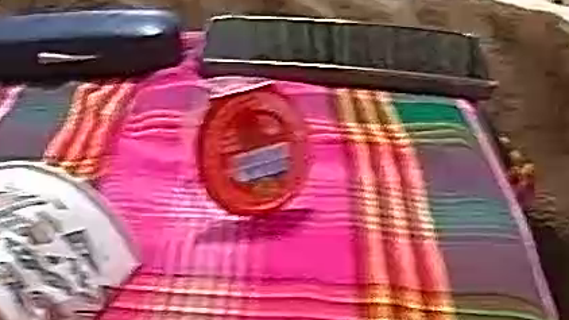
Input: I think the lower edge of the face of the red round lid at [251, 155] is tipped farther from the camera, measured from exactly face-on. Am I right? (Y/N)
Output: Y
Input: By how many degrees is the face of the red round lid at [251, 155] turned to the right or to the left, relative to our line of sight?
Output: Right by 27°
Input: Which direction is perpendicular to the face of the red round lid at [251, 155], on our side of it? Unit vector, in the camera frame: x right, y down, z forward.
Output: [0.48, 0.15, -0.86]
